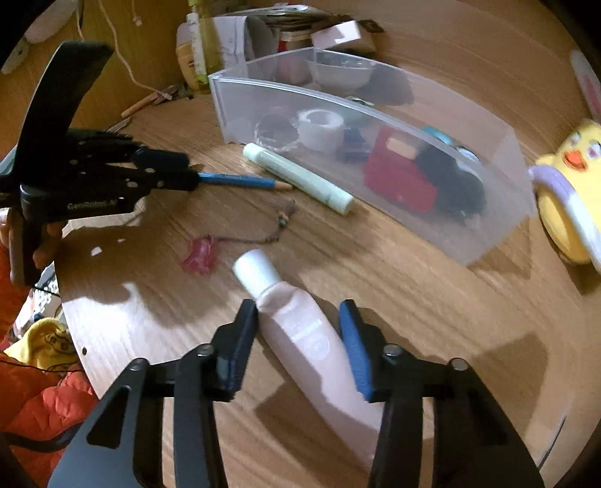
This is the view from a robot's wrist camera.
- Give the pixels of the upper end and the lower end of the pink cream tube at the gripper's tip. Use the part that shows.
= [247, 251] and [383, 460]
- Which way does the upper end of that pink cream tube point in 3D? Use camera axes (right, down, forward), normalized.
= x=-0.52, y=-0.75, z=0.41
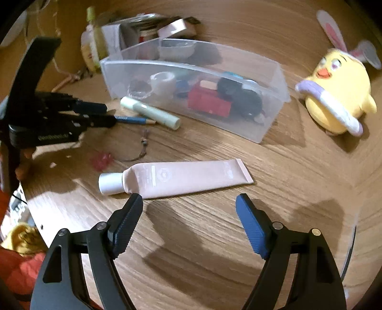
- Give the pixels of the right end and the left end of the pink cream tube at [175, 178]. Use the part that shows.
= [252, 170] and [98, 183]
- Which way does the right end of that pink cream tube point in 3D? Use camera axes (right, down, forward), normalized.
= x=0.98, y=-0.07, z=0.17
